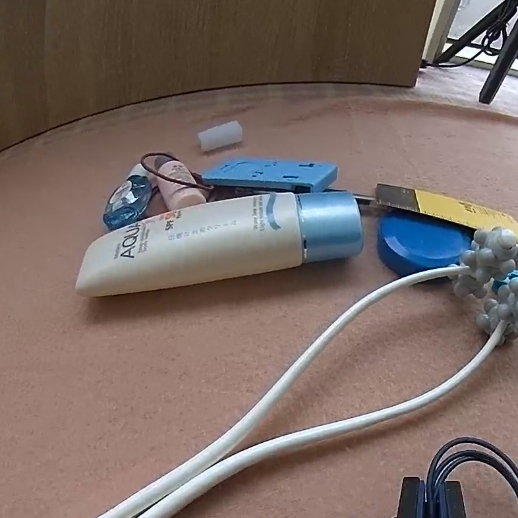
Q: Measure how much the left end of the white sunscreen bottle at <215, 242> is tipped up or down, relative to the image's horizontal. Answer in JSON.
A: {"direction": "down", "degrees": 10}
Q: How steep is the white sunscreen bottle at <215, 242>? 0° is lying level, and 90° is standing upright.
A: 2°
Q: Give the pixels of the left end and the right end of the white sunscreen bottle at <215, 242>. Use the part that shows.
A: <73, 275> and <362, 225>
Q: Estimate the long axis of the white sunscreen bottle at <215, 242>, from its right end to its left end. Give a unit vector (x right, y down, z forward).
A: (-0.99, 0.12, 0.02)
